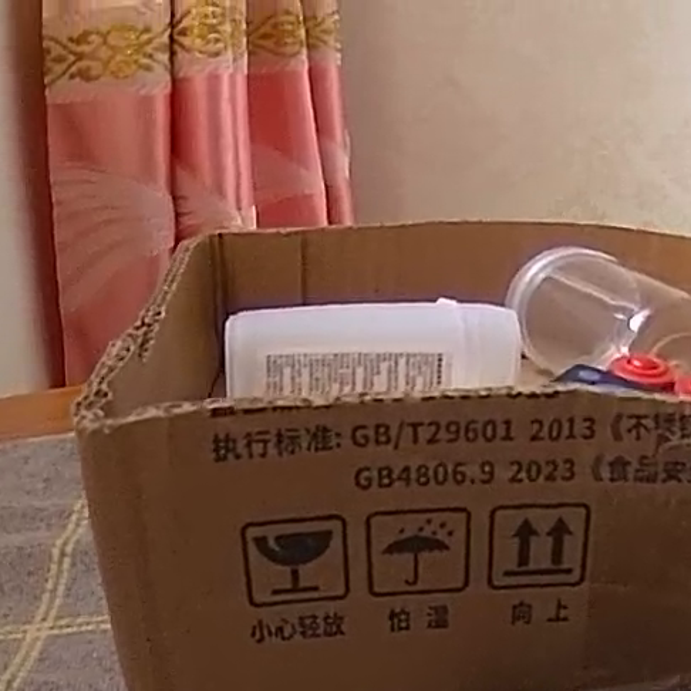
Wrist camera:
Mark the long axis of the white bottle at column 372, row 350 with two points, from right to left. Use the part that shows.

column 520, row 344 and column 224, row 363

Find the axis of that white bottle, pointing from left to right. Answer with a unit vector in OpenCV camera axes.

(1.00, -0.07, 0.06)

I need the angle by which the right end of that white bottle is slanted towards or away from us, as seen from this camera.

Away by 5°

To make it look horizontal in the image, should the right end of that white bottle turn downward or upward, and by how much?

Turn it down by 4°

